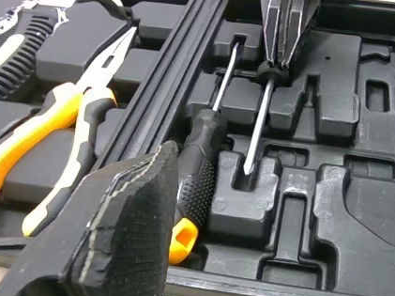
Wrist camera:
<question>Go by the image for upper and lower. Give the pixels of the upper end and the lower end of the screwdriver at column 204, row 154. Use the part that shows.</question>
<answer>column 233, row 42 and column 177, row 265</answer>
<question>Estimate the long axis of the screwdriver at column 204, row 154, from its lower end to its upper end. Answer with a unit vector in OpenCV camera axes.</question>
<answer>(0.20, -0.73, 0.65)</answer>
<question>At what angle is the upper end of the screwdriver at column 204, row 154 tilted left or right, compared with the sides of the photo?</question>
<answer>14 deg right</answer>
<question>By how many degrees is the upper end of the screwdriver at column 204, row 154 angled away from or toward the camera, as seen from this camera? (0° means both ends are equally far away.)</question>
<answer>44 deg away from the camera</answer>
